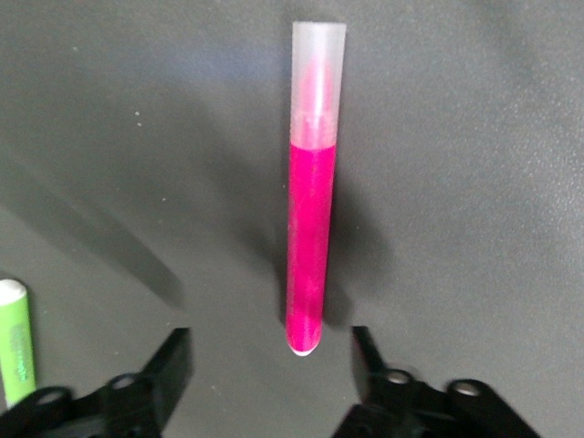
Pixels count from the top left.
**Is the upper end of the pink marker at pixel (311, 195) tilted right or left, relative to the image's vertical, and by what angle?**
Right by 3 degrees

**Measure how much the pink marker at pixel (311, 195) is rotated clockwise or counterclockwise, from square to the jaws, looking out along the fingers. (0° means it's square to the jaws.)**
Clockwise by 3 degrees

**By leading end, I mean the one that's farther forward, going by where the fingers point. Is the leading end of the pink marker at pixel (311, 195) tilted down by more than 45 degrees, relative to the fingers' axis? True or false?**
True

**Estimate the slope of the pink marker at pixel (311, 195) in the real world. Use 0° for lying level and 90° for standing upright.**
2 degrees

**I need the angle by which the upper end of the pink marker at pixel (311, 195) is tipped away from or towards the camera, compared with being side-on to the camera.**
Towards by 28 degrees

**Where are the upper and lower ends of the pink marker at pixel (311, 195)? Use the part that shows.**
(320, 23) and (303, 355)

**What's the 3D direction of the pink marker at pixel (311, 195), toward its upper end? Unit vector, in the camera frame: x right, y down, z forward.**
x=0.02, y=-0.89, z=-0.45

